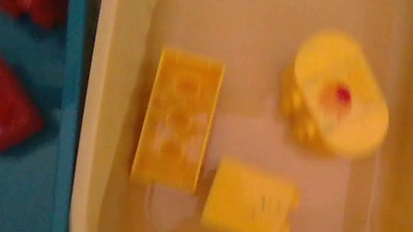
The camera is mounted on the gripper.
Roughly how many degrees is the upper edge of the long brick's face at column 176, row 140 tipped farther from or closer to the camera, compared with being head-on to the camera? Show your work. Normal (right, down, forward): [-0.03, -0.17, -0.98]
Result: 7° farther.
